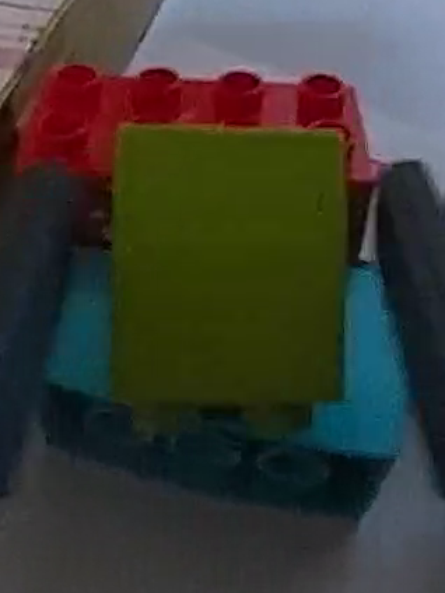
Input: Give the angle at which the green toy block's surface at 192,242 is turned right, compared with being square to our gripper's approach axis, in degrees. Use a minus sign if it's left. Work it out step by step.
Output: Normal (right, down, forward): [-0.14, 0.20, -0.97]
Fingers: [-0.01, -0.61, 0.80]
Result: -10
